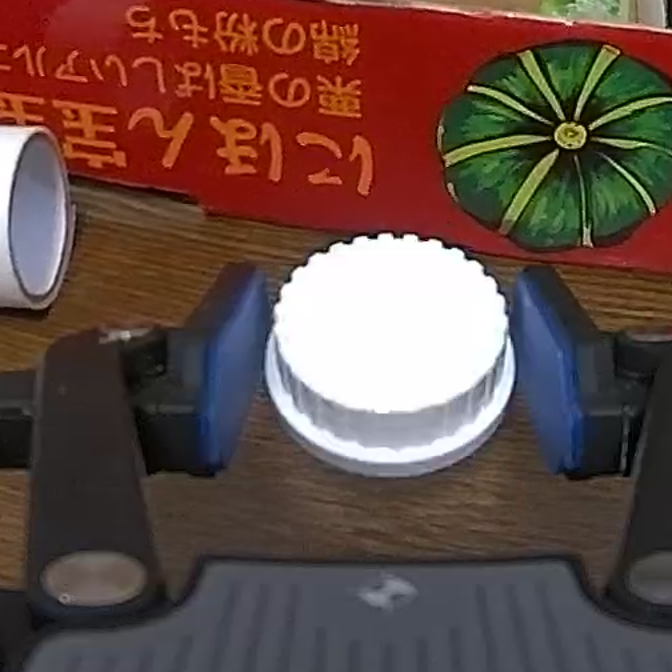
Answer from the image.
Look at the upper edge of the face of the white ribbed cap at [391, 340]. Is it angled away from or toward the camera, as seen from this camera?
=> Away from the camera.
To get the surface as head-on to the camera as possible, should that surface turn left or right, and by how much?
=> 0°.
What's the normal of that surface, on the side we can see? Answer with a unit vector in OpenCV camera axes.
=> (-0.04, -0.58, -0.81)
